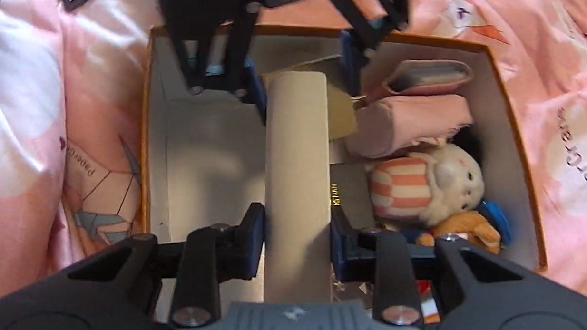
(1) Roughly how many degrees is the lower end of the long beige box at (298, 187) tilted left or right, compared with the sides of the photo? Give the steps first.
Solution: Ends: lower (295, 303); upper (301, 71)
Result: 1° left
